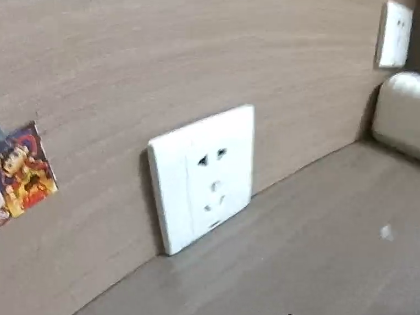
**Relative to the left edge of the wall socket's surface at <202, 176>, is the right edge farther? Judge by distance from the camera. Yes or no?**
Yes

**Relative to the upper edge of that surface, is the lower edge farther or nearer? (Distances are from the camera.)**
Farther

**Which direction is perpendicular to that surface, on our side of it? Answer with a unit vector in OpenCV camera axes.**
[0.69, 0.26, -0.68]

